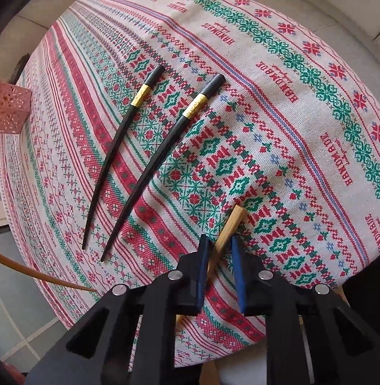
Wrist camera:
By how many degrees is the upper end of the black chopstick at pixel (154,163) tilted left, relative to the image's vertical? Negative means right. -33
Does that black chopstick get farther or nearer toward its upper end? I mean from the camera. nearer
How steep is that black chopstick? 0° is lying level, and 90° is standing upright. 1 degree
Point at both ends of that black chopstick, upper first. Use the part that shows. (222,75) and (102,261)
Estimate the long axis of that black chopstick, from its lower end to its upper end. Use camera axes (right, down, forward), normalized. (0.57, -0.77, -0.29)
